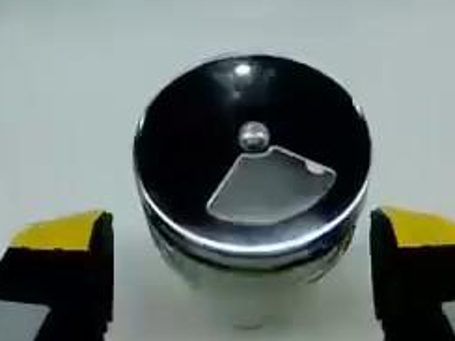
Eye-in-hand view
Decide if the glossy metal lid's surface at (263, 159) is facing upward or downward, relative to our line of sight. Up
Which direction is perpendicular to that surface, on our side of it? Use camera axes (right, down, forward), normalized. (-0.01, -0.30, -0.95)
